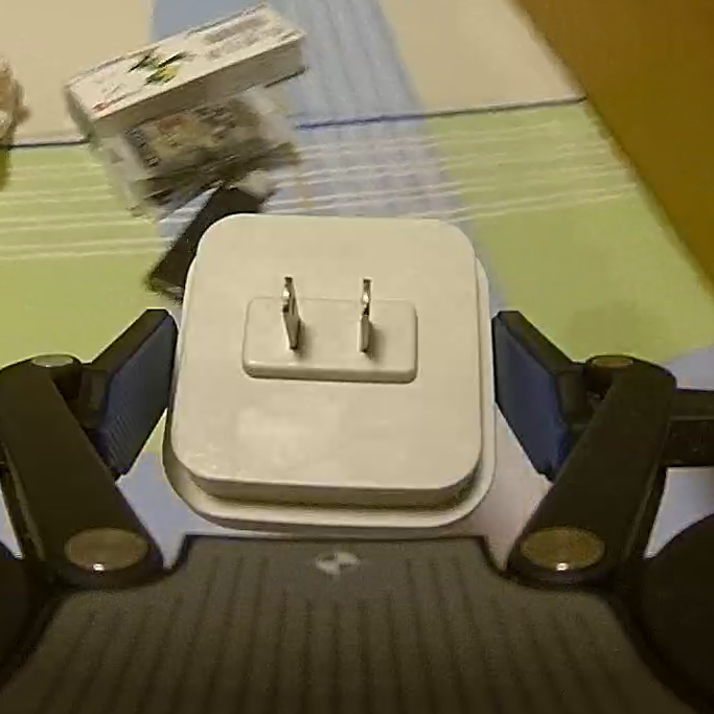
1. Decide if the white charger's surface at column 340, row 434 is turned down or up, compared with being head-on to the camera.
Up
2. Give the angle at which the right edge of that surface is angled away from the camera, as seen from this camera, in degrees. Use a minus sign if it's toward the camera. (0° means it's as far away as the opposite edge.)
-1
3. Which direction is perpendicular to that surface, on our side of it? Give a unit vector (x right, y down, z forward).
x=0.00, y=-0.41, z=-0.91
